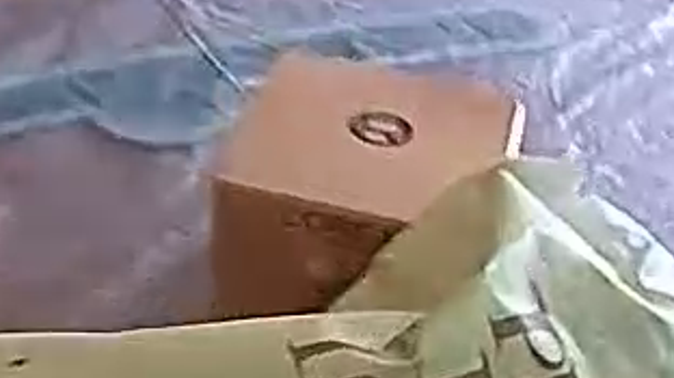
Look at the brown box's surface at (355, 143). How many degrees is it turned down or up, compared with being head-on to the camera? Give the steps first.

Normal (right, down, forward): x=0.11, y=-0.79, z=-0.61
Result: 54° up

